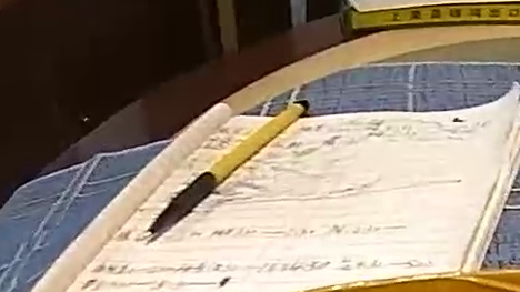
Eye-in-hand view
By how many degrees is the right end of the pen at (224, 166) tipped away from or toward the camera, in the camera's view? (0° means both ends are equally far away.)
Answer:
47° away
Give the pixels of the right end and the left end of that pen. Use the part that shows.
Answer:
(305, 103) and (148, 235)
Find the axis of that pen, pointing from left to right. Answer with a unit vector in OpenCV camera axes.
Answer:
(0.49, -0.42, 0.76)
